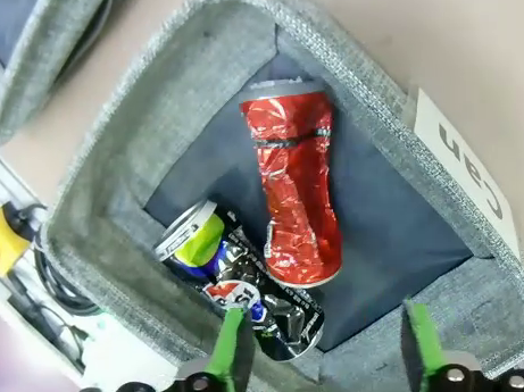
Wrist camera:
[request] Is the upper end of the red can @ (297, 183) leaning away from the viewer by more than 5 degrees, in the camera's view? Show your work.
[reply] Ends: upper (289, 78); lower (305, 287)
Axis, lower to upper (right, down, forward): x=-0.10, y=-0.96, z=-0.27
Result: no
